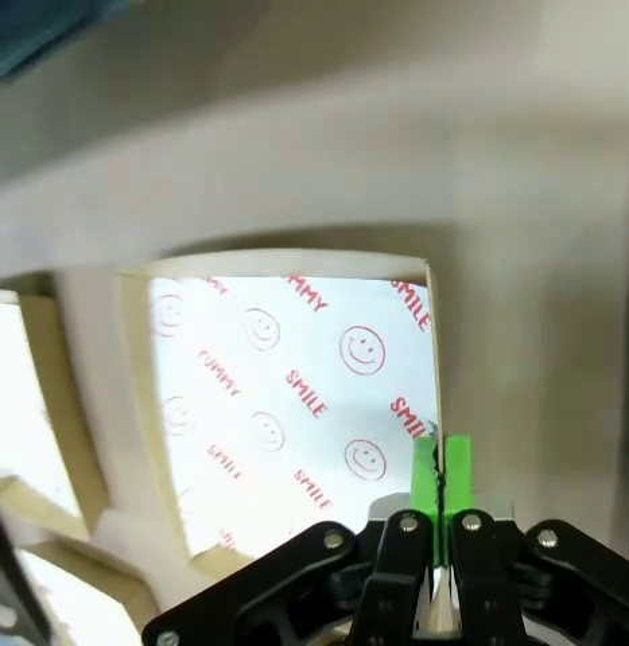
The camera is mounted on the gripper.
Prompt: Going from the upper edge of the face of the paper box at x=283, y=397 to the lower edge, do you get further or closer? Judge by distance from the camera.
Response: further

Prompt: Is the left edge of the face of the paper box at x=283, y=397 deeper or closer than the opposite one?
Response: deeper

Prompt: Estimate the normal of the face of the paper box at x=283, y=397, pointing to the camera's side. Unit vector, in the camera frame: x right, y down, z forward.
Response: (-0.44, 0.23, -0.87)

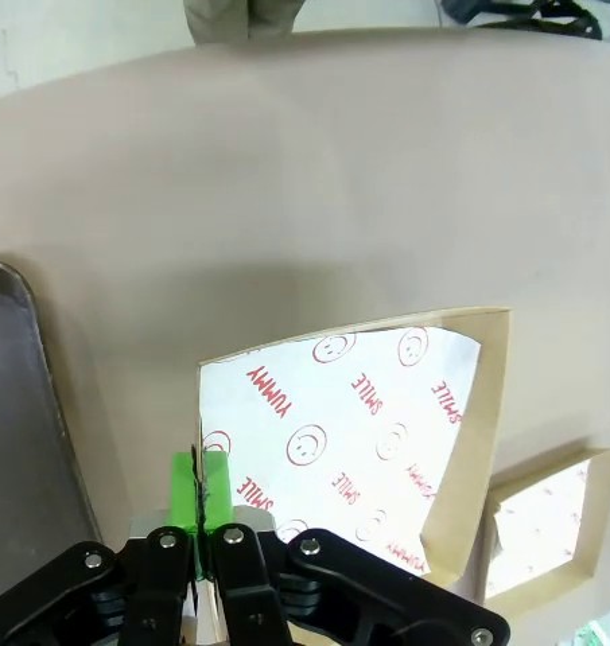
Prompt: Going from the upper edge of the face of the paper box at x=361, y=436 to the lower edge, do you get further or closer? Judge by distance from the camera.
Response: further

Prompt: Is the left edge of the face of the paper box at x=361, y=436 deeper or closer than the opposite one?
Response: closer

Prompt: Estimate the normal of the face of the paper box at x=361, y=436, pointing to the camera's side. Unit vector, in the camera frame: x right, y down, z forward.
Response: (0.39, 0.20, -0.90)

